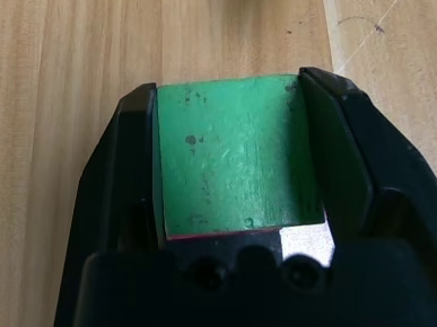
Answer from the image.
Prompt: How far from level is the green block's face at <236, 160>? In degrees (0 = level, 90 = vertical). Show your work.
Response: Normal (right, down, forward): x=0.07, y=-0.14, z=-0.99
Up: x=0.09, y=-0.15, z=-0.98
Result: 1°.

